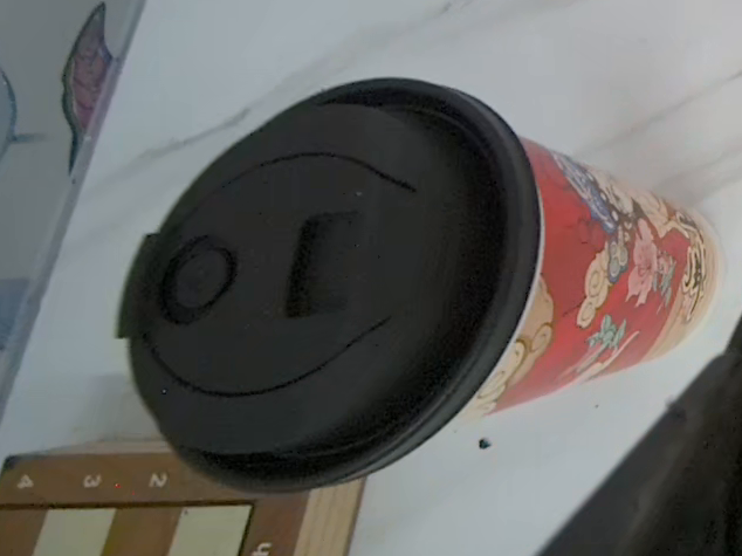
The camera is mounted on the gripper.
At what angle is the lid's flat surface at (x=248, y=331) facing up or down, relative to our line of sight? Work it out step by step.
Normal (right, down, forward): [-0.66, -0.07, -0.75]
Result: 4 degrees up
